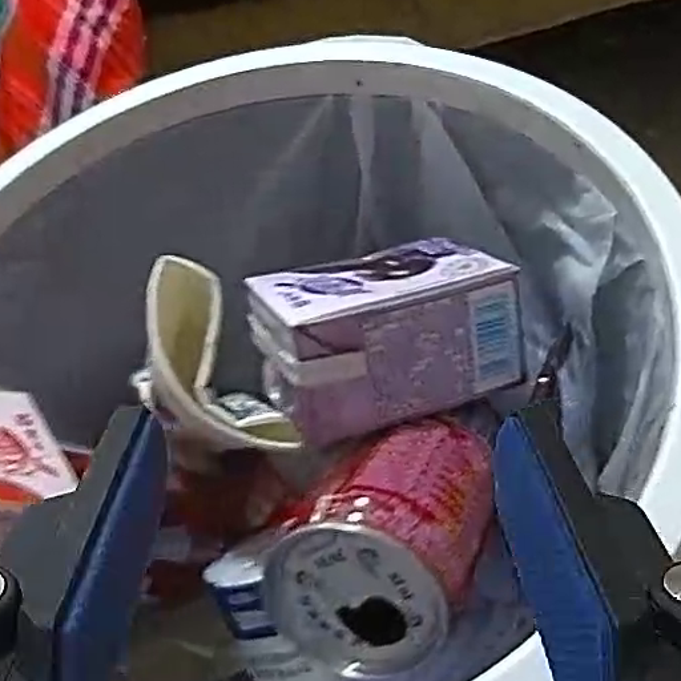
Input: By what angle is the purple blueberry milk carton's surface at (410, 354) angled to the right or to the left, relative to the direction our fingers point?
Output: 17 deg to the right
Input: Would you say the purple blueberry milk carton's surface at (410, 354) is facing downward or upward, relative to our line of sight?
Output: Downward
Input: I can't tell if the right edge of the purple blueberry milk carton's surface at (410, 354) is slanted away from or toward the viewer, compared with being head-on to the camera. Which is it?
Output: Away from the viewer
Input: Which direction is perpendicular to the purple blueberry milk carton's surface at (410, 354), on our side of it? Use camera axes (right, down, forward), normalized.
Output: [0.31, 0.28, -0.91]
